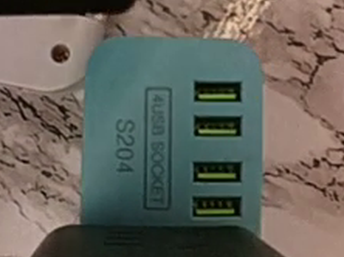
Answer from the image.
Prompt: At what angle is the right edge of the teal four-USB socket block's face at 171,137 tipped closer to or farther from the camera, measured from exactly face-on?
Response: farther from the camera by 2 degrees

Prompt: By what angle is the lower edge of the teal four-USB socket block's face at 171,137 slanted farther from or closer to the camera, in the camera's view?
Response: closer to the camera by 3 degrees

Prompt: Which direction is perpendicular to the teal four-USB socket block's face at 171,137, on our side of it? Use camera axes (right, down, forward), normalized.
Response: x=0.04, y=-0.06, z=-1.00

